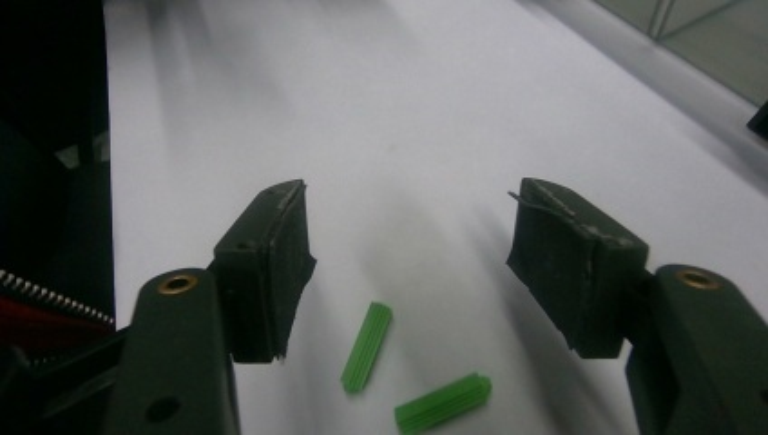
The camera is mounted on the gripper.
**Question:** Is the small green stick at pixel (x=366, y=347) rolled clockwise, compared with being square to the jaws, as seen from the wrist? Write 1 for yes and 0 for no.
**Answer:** 1

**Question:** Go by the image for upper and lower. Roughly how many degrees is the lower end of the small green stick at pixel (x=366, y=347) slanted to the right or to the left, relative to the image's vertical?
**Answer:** 22° left.

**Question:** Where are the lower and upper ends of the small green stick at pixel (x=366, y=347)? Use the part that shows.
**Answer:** (x=348, y=392) and (x=383, y=304)

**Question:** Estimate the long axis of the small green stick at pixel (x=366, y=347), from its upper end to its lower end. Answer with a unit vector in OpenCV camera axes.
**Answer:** [-0.37, 0.85, -0.38]

